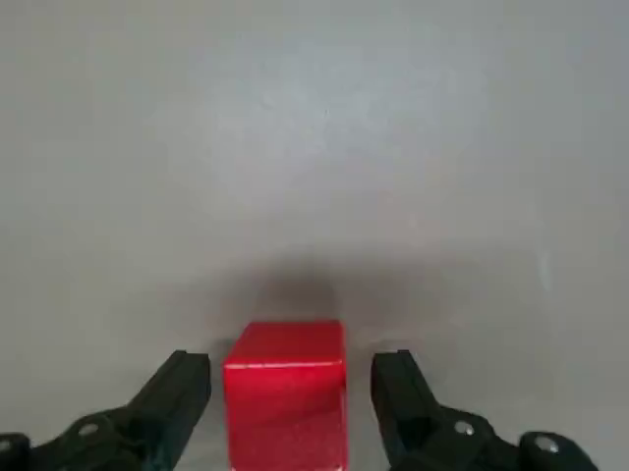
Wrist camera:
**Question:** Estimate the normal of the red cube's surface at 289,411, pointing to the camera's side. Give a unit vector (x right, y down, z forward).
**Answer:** (-0.02, 0.08, -1.00)

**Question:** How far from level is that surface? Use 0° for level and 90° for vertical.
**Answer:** 2°

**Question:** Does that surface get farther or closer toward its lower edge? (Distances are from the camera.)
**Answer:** farther

